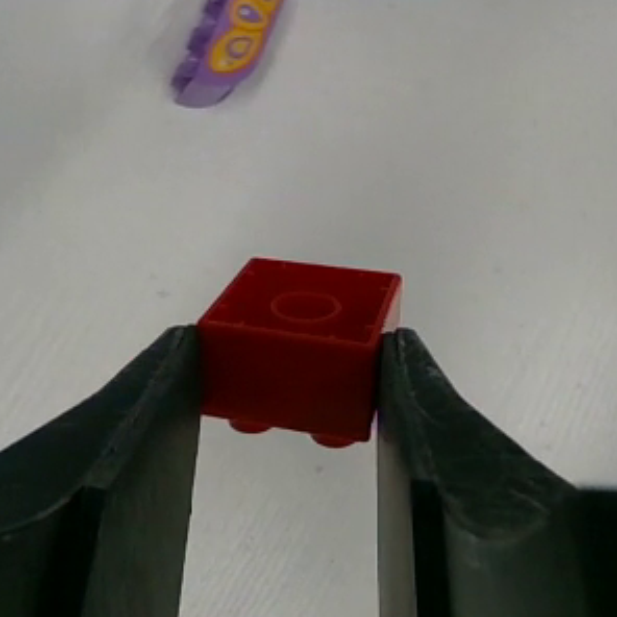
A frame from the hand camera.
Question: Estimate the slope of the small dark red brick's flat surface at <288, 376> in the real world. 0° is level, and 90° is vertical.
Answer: 43°

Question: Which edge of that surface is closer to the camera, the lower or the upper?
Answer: the upper edge

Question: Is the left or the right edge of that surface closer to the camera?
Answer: the right edge

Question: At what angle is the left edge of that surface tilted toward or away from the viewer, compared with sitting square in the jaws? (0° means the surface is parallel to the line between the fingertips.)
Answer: 11° away from the viewer

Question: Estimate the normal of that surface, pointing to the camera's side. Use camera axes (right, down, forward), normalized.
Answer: (-0.20, 0.43, -0.88)

